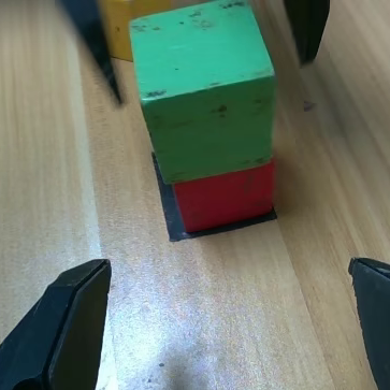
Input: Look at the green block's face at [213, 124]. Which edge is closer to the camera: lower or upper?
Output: The upper edge.
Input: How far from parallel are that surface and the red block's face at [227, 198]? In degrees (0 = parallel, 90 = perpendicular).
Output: 3°.
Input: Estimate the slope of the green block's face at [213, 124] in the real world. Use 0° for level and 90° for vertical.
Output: 88°.
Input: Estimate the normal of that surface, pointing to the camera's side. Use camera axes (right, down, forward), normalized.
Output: (0.16, 0.77, -0.62)
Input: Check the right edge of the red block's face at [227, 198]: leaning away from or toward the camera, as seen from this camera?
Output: Away from the camera.
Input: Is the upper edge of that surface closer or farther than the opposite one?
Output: Closer.
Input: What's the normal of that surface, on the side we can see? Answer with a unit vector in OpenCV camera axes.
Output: (0.21, 0.75, -0.62)
